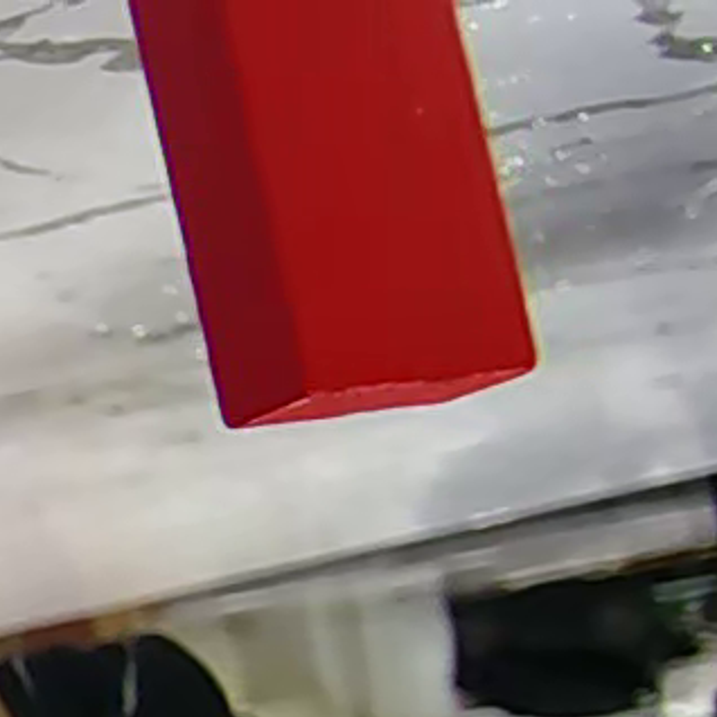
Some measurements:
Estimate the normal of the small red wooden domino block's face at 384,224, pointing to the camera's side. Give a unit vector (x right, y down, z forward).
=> [0.72, -0.28, -0.64]
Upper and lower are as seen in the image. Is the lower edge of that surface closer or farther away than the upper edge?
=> closer
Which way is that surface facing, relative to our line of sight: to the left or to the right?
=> right
